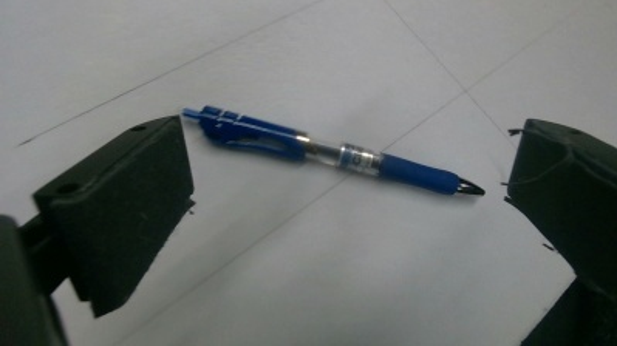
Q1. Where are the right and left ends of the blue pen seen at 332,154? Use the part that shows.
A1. 483,191 and 181,117

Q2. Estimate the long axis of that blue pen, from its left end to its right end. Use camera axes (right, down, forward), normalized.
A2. x=0.97, y=0.23, z=0.02

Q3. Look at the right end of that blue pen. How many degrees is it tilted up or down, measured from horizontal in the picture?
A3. 14° down

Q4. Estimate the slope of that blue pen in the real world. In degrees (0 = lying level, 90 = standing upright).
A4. 1°

